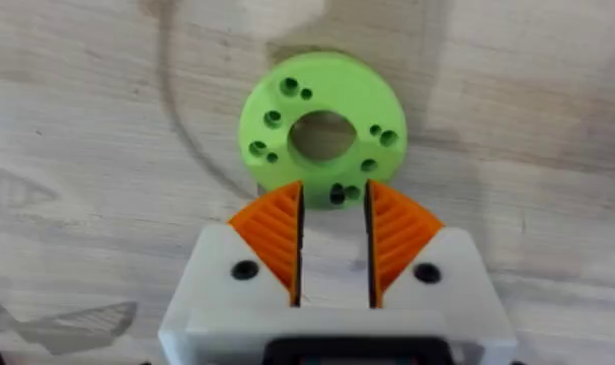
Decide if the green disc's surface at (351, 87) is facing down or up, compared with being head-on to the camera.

down

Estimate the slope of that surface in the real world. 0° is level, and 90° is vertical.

0°

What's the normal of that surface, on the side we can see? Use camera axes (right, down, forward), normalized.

x=-0.05, y=0.51, z=-0.86

